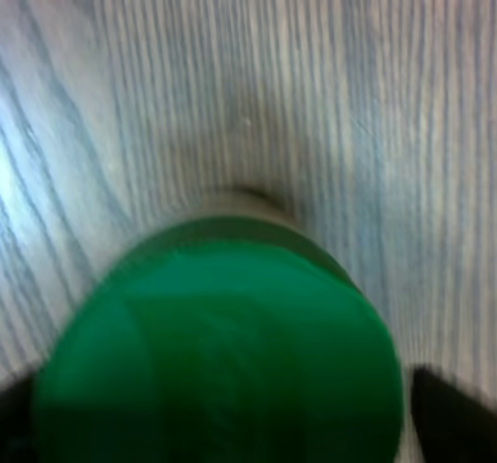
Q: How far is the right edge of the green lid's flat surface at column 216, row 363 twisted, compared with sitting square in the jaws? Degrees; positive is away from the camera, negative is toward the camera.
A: 3
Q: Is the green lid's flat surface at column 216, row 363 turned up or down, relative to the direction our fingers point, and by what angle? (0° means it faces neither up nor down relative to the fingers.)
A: 15° up
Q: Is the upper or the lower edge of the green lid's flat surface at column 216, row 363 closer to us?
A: The upper edge
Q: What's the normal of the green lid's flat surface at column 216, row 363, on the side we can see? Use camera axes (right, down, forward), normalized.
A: (0.07, 0.16, -0.98)
